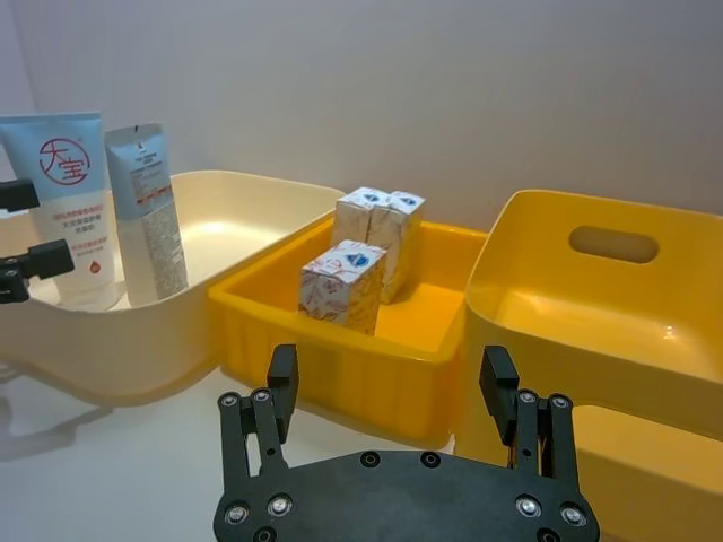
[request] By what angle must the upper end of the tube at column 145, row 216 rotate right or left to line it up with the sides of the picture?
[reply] Turn it right by 11 deg.
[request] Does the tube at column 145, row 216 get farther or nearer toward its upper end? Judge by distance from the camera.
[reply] Nearer.
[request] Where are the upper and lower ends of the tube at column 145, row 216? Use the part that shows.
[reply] column 129, row 124 and column 161, row 301
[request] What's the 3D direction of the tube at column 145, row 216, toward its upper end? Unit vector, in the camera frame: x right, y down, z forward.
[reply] [-0.01, -0.93, -0.36]
